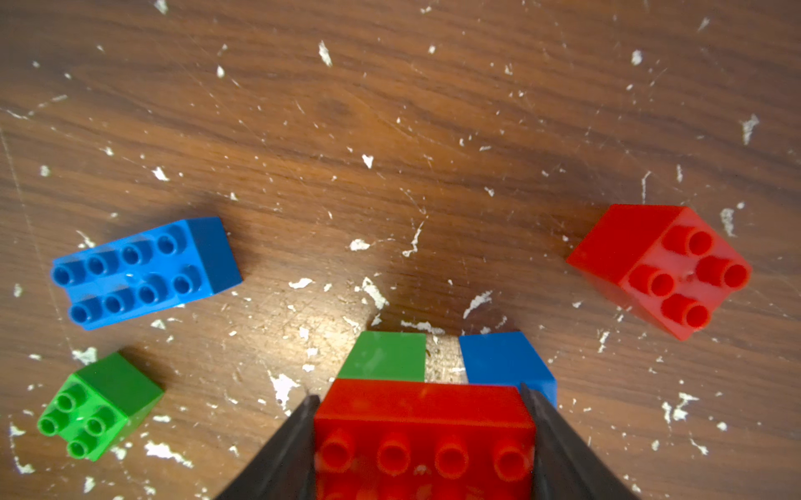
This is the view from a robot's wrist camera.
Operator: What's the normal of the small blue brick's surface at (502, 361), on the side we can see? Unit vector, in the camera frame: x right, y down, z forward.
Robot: [-0.08, -0.98, -0.17]
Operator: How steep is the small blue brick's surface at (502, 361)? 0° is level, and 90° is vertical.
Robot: 89 deg
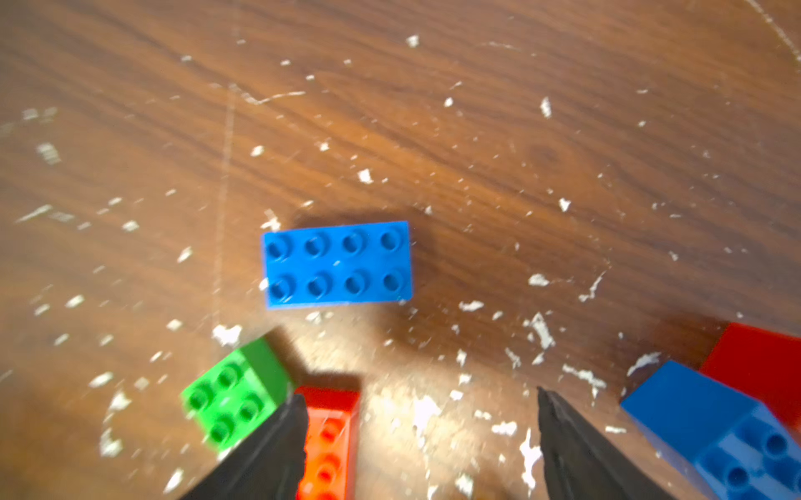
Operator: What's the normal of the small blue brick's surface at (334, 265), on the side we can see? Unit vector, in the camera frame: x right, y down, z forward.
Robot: [-0.08, -0.01, -1.00]
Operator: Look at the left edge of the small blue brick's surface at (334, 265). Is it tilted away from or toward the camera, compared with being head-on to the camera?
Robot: away
